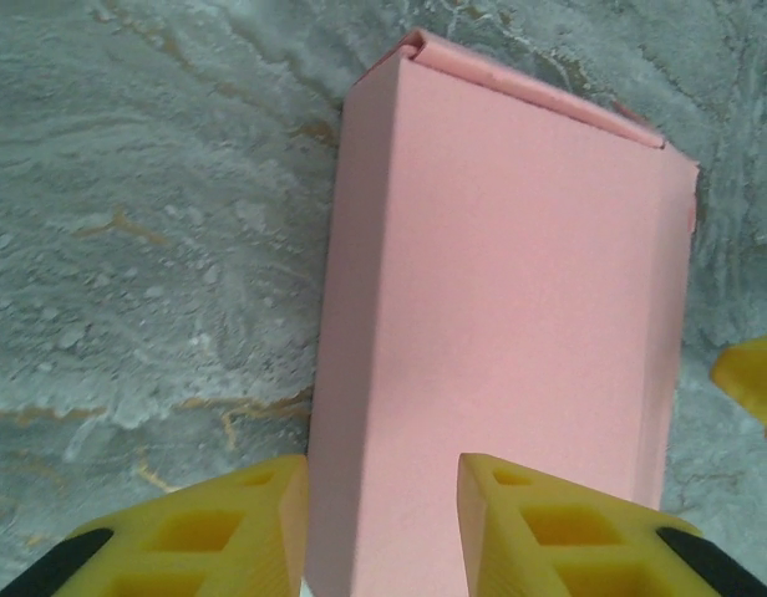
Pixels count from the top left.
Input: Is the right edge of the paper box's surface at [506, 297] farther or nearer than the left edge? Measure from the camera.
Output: farther
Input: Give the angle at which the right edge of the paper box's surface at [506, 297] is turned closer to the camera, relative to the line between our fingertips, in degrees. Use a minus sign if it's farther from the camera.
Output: -28
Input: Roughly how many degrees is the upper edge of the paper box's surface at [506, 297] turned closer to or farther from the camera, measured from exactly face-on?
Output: closer by 4°
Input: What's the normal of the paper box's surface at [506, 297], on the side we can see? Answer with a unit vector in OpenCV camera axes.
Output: [0.47, 0.05, -0.88]
